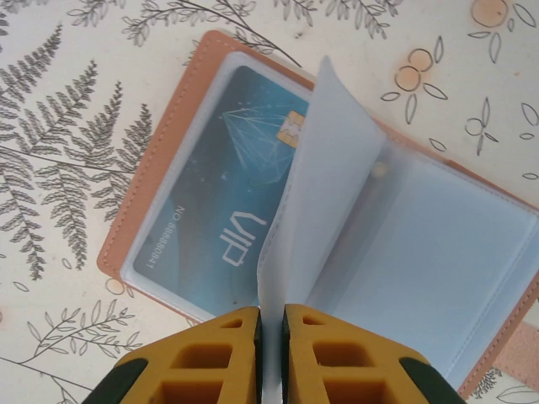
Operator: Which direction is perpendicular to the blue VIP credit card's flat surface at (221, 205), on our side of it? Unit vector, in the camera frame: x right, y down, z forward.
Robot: x=-0.23, y=0.06, z=-0.97
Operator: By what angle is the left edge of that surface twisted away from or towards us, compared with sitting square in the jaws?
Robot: 13° away
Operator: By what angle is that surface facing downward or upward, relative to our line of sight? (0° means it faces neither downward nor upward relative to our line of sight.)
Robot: 4° down
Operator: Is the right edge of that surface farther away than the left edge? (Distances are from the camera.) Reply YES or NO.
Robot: NO
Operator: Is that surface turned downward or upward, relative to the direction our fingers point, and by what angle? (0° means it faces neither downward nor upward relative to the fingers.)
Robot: 23° up
